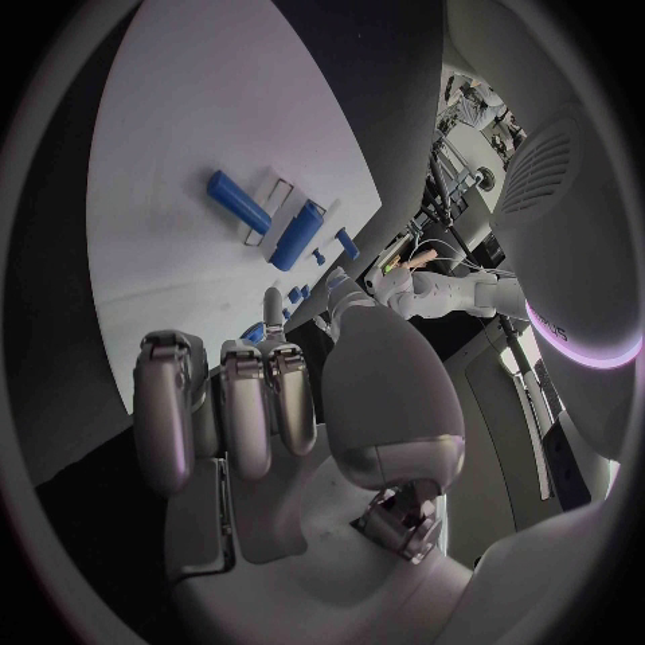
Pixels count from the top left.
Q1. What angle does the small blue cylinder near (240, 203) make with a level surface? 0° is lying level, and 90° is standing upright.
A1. 8°

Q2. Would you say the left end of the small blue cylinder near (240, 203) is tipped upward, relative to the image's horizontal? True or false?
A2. true

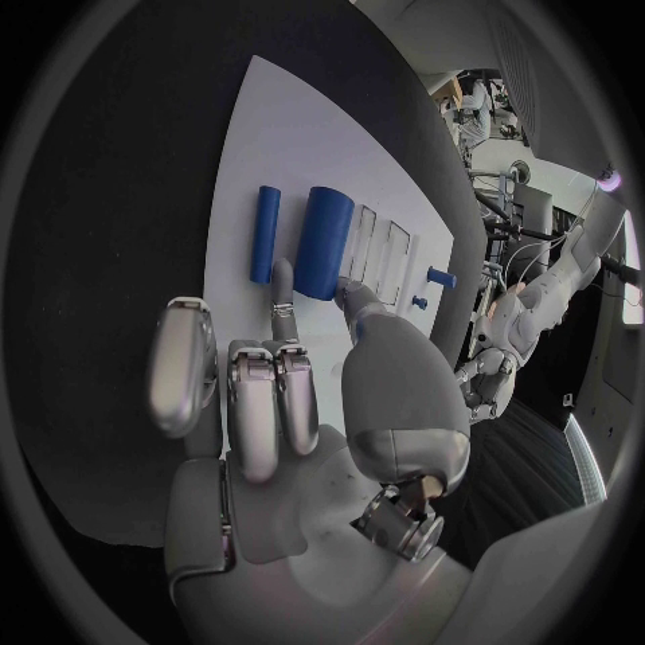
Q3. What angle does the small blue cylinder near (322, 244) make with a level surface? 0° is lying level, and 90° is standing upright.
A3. 6°

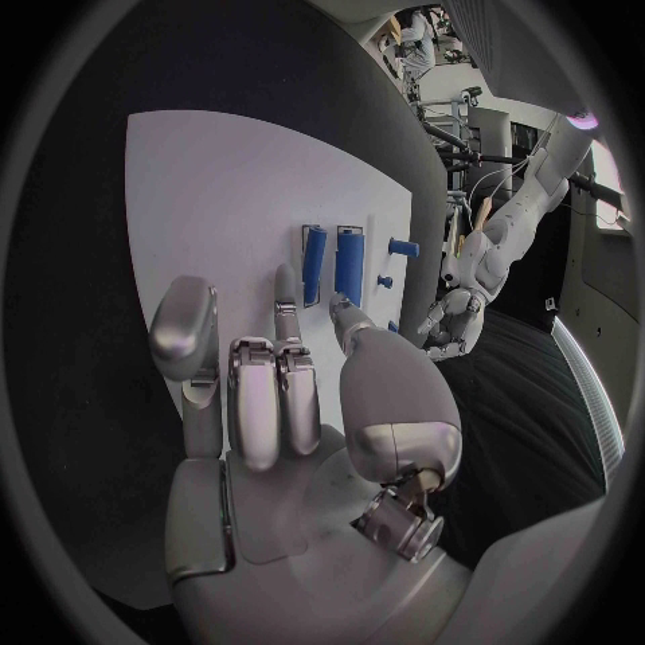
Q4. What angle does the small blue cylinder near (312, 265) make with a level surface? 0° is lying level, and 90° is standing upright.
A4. 15°

